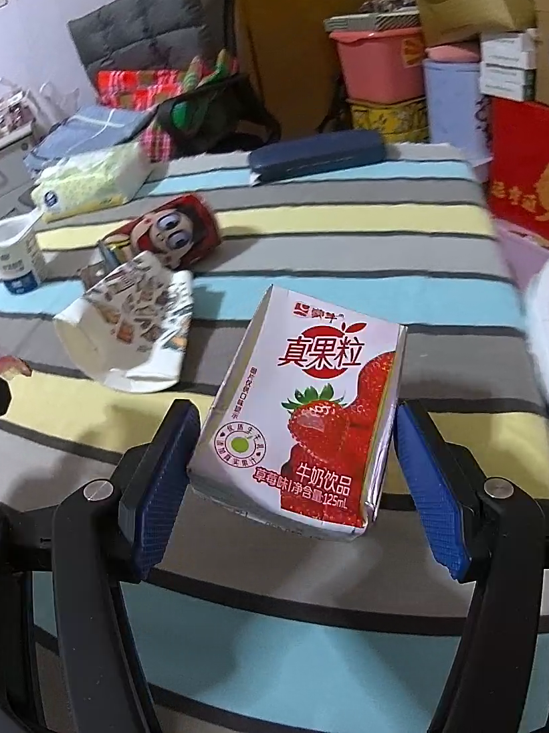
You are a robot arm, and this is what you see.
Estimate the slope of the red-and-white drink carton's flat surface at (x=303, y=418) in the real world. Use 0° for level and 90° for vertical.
18°
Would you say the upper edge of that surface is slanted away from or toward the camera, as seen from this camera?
Away
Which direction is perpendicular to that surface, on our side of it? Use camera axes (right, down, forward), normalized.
(0.04, -0.49, -0.87)
